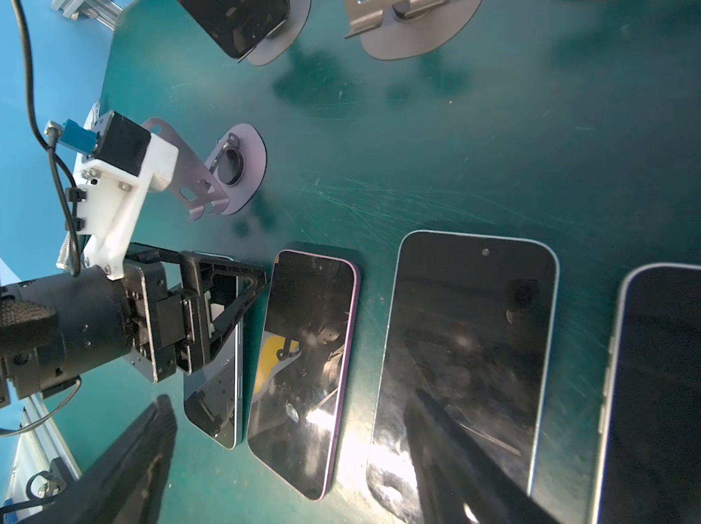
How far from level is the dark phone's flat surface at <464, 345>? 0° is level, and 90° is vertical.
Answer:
1°
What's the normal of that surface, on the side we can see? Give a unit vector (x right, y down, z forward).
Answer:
[-0.43, -0.08, -0.90]
